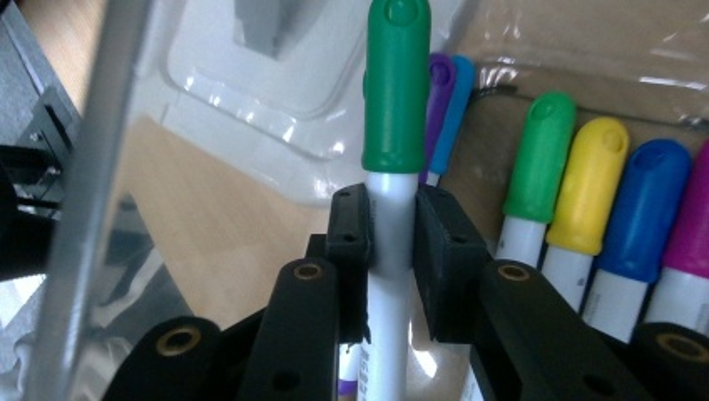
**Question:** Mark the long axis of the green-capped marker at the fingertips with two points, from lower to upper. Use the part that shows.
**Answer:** x=394, y=172 and x=401, y=0

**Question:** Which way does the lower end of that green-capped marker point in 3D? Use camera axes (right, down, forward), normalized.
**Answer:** x=-0.02, y=0.99, z=0.15

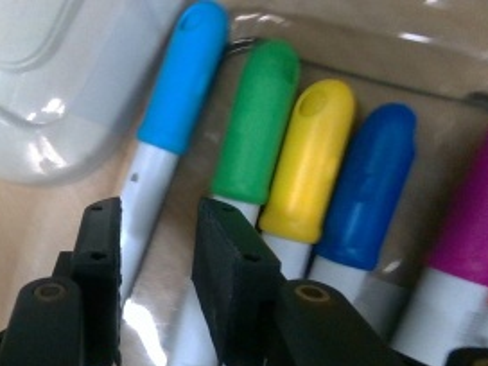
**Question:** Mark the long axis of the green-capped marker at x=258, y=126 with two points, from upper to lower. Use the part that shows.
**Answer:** x=281, y=41 and x=237, y=202

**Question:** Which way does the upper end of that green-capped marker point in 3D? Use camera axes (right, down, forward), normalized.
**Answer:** x=0.24, y=-0.97, z=0.02

